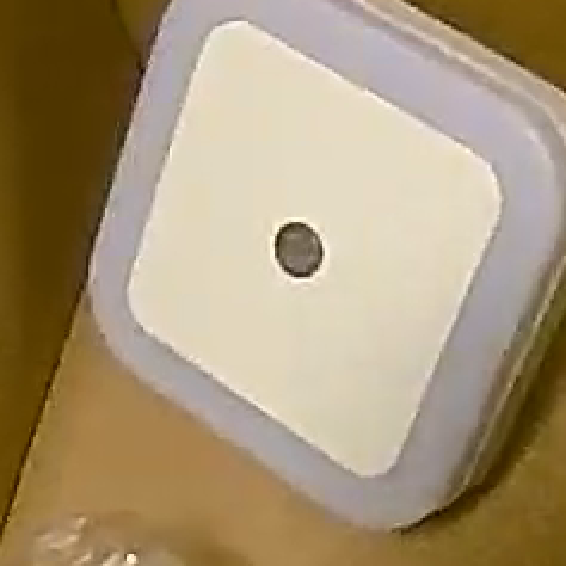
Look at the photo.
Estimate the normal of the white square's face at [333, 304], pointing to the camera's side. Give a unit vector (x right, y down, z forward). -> [-0.44, 0.27, -0.86]
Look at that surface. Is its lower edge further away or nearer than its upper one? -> Further away.
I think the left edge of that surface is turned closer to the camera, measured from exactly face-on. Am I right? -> No.
